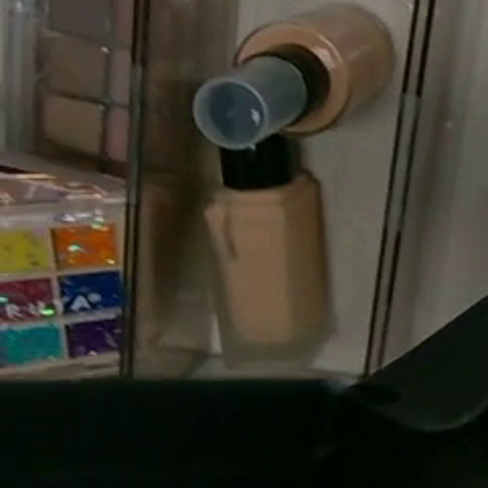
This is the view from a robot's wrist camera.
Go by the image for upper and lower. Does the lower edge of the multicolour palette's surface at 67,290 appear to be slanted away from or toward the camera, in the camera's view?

Away from the camera

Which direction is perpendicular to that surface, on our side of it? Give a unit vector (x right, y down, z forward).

[0.03, 0.55, -0.84]

